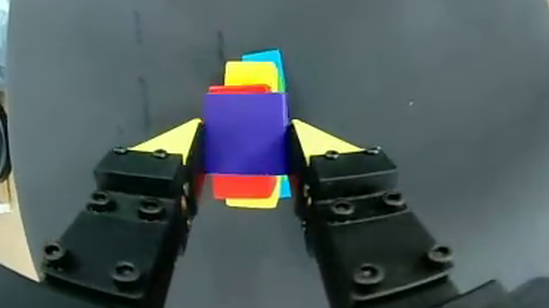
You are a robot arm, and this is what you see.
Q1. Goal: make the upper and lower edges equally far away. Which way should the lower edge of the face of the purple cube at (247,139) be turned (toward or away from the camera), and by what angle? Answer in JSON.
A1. {"turn": "toward", "degrees": 11}

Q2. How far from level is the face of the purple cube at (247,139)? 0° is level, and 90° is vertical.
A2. 8°

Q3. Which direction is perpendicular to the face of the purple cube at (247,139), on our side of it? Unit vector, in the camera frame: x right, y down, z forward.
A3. x=0.03, y=0.24, z=-0.97

